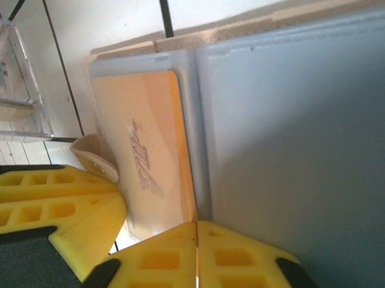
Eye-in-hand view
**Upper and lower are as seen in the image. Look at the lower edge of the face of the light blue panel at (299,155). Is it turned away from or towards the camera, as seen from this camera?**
Away from the camera.

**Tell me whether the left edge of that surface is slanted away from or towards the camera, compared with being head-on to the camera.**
Away from the camera.

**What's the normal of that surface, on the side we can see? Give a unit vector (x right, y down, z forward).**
x=-0.59, y=0.31, z=-0.74

